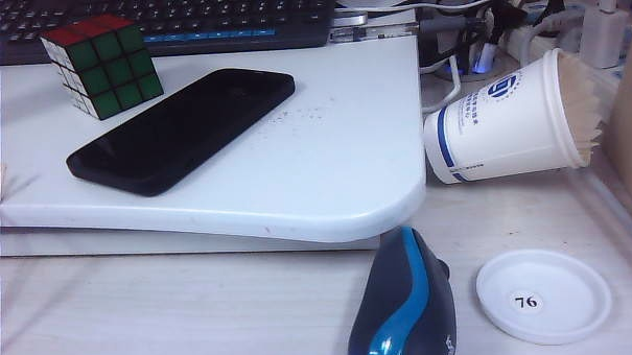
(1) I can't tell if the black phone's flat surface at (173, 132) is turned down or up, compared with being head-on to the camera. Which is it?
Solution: up
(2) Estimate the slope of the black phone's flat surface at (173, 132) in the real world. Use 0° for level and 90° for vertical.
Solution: 1 degree
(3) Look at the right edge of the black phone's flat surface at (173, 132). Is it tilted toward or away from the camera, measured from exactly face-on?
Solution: toward
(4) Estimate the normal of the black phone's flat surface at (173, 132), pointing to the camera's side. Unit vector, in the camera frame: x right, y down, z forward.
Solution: x=-0.13, y=-0.83, z=-0.54
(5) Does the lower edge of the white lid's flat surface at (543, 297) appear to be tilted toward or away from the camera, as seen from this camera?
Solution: toward
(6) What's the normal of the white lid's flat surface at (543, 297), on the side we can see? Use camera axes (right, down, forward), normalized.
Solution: x=-0.12, y=-0.82, z=-0.56
